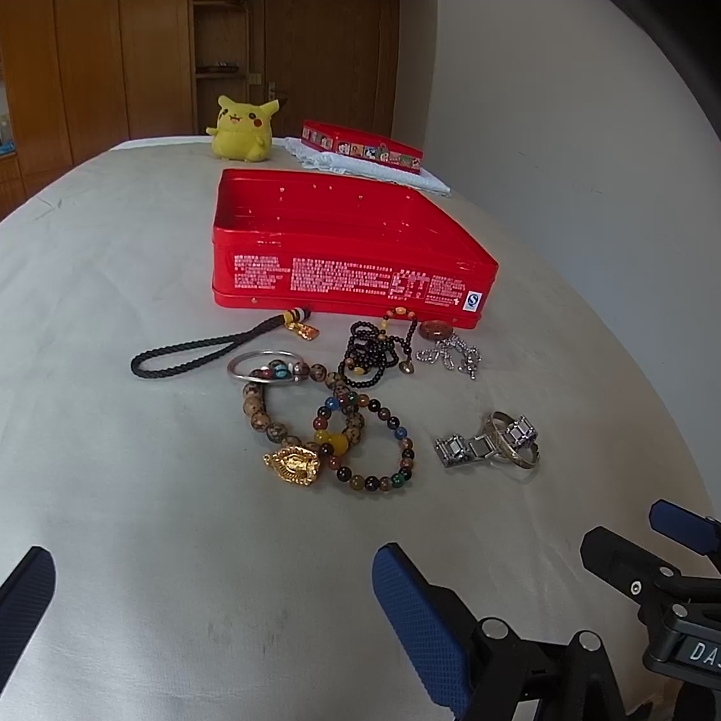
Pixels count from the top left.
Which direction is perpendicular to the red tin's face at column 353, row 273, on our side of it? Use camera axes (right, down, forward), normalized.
x=0.21, y=0.63, z=-0.75
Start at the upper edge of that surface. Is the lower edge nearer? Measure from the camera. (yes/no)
No.
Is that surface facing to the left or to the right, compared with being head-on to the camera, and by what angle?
To the right by 15°.
